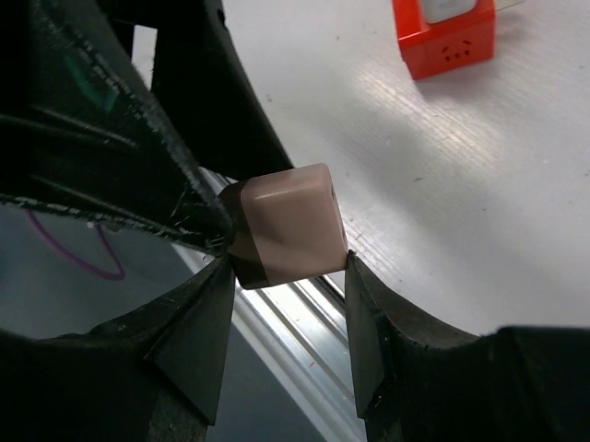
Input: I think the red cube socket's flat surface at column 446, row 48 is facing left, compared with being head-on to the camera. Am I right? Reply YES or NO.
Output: NO
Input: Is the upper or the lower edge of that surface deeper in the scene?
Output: lower
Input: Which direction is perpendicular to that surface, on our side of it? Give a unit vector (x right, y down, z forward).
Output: [0.10, 0.99, -0.14]
